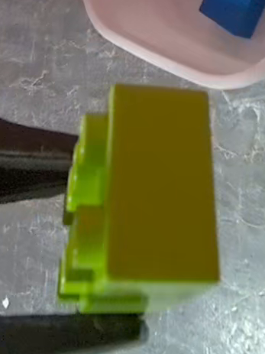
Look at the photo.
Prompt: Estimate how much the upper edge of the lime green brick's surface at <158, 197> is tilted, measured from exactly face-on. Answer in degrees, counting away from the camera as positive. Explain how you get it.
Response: Normal (right, down, forward): (0.16, -0.20, -0.97)
Result: 10

